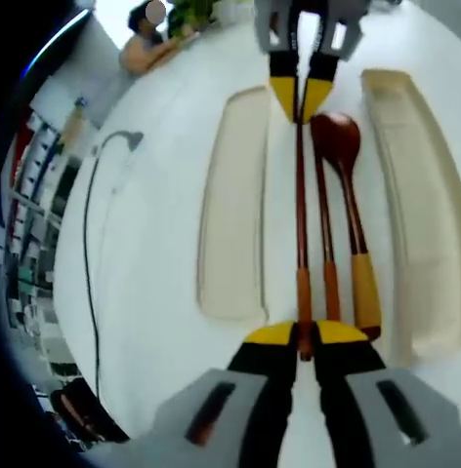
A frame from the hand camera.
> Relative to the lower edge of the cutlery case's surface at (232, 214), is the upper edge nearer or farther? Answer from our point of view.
Farther
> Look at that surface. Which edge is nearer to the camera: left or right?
Right
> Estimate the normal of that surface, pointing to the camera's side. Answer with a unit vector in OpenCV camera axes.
[-0.51, -0.26, -0.82]
